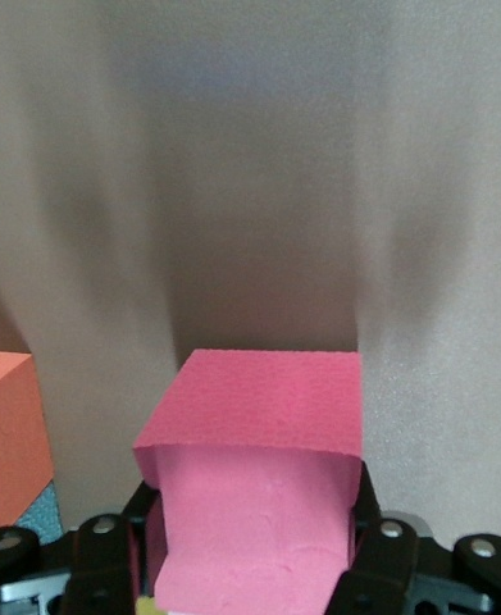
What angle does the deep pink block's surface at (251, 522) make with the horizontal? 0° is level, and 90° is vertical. 2°
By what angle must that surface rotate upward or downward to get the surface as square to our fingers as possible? turn it 13° upward
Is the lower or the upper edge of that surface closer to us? the upper edge
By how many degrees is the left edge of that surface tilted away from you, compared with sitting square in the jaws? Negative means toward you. 6
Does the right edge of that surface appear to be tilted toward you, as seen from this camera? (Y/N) Y
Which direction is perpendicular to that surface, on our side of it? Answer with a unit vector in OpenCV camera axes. [-0.19, 0.30, -0.94]
